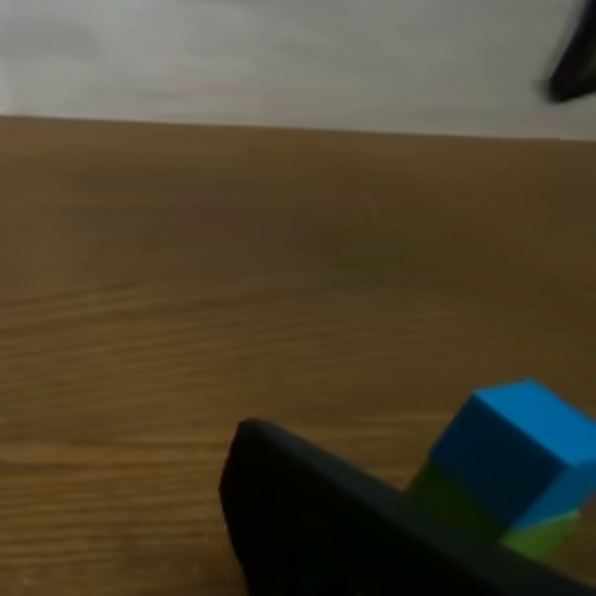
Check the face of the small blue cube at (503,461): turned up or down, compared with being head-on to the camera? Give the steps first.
Normal (right, down, forward): (-0.73, 0.10, -0.67)
Result: Down
